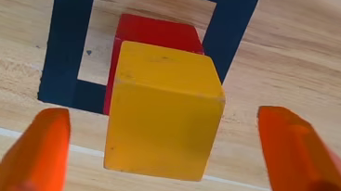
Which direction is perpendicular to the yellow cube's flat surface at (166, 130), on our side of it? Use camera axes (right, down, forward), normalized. [0.04, 0.46, -0.89]
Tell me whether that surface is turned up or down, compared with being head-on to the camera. down
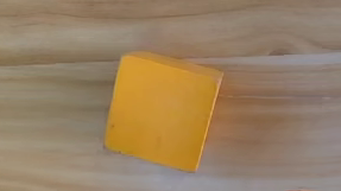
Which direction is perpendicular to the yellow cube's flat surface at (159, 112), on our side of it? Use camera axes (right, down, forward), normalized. [-0.13, 0.13, -0.98]
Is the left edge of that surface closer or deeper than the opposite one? deeper
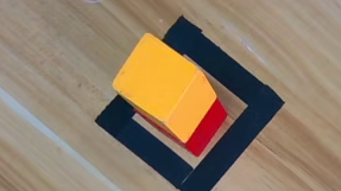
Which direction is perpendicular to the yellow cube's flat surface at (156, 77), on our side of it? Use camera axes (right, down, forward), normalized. [-0.32, -0.37, -0.87]
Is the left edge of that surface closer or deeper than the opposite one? deeper
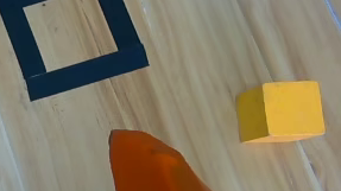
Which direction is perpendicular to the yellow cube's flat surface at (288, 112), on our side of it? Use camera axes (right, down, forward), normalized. [0.31, -0.22, -0.93]
